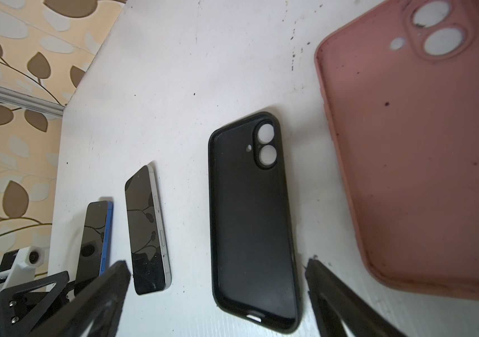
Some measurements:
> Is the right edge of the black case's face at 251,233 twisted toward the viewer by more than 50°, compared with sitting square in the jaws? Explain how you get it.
Normal (right, down, forward): (-0.54, -0.13, -0.83)
Line between the fingertips: (0.99, 0.00, 0.13)
Result: no
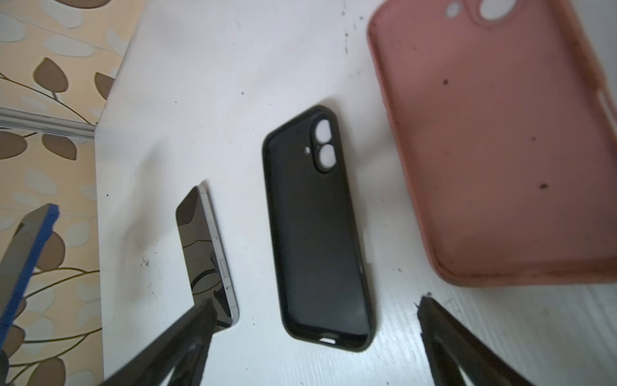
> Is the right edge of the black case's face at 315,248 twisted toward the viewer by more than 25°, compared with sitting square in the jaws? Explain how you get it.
Normal (right, down, forward): (-0.62, -0.02, -0.79)
Line between the fingertips: (1.00, 0.00, -0.02)
Result: yes
